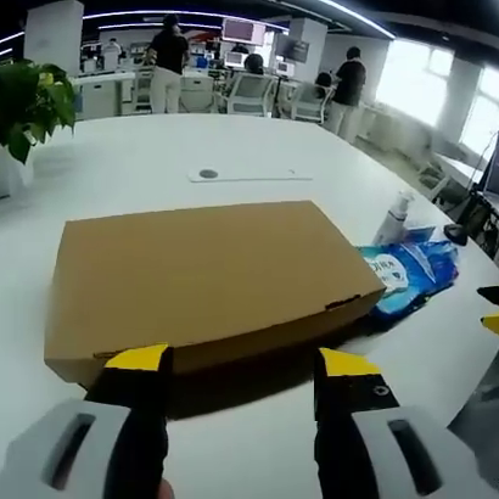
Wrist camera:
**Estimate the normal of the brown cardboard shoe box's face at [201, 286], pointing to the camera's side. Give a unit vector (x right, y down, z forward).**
[0.16, -0.73, -0.66]

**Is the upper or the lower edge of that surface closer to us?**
lower

